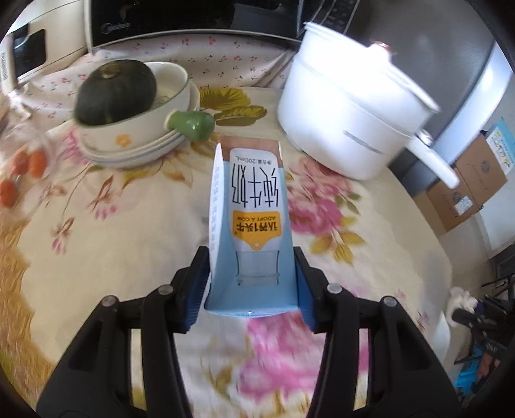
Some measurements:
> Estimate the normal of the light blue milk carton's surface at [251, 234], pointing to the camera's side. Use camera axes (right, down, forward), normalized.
x=0.17, y=-0.46, z=-0.87
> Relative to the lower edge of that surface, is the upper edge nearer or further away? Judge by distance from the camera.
Further away
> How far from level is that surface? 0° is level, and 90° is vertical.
5°
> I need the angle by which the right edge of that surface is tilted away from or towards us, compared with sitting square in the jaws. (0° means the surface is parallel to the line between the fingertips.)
7° away from us
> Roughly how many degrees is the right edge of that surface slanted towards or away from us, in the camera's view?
9° away from us
